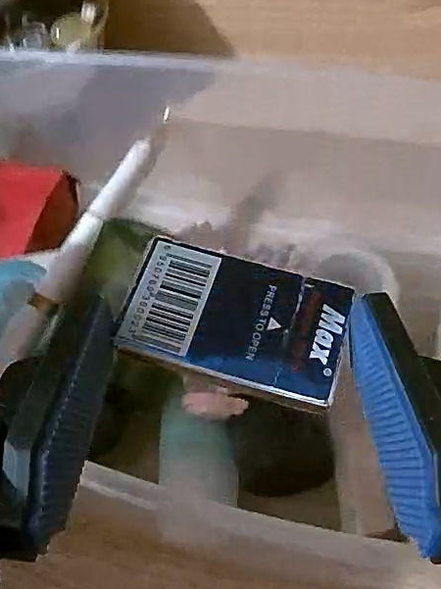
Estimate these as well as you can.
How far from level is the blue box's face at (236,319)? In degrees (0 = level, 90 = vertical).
13°
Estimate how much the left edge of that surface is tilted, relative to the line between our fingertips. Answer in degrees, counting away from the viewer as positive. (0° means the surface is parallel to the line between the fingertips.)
2
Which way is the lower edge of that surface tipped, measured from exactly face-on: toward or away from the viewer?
toward
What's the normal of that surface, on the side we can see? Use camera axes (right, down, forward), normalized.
x=-0.03, y=-0.42, z=-0.91
